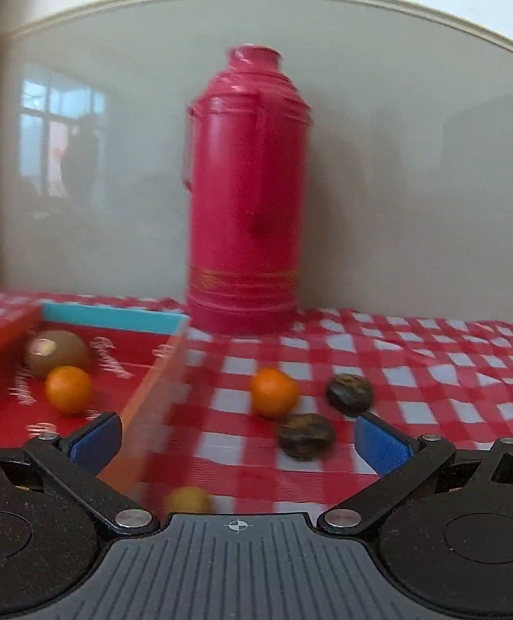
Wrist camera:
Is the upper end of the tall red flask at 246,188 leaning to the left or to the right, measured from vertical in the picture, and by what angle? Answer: 2° right
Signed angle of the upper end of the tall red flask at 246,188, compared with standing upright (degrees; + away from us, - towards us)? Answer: -1
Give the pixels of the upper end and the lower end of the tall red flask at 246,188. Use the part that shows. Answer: 252,45 and 239,336
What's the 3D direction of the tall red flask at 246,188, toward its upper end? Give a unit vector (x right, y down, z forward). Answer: (0.06, -0.93, -0.36)
